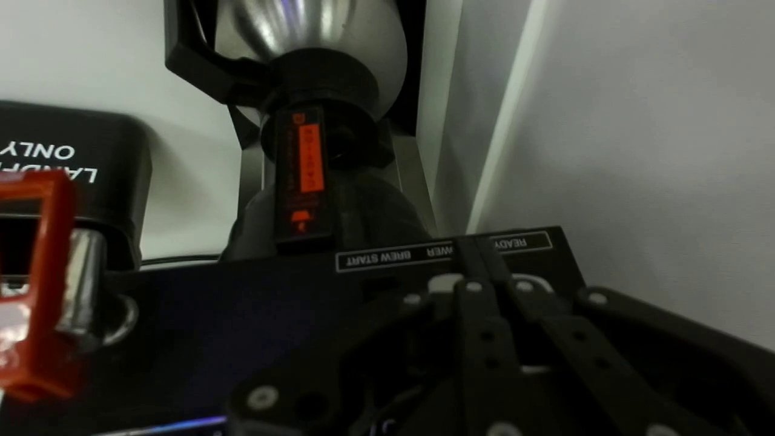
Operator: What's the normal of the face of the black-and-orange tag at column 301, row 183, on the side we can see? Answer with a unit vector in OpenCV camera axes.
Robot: (-0.06, -0.52, -0.85)
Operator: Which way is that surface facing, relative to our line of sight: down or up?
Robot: up
